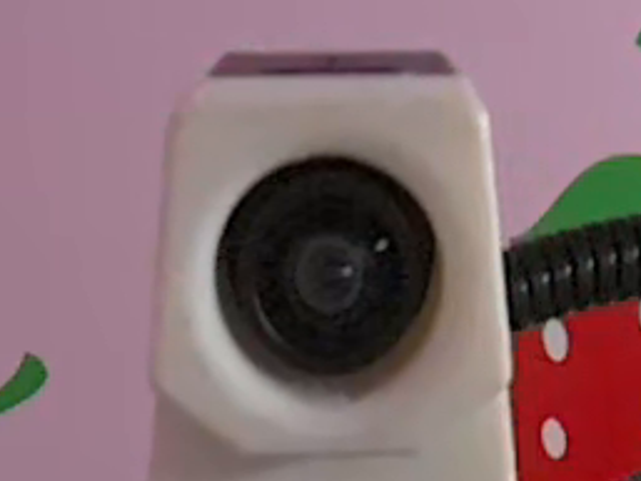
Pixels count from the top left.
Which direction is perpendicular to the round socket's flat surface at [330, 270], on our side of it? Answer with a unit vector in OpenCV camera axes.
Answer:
(0.03, 0.15, -0.99)
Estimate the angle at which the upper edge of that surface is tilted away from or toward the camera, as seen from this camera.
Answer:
toward the camera by 9 deg
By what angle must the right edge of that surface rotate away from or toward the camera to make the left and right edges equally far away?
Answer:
turn it toward the camera by 2 deg
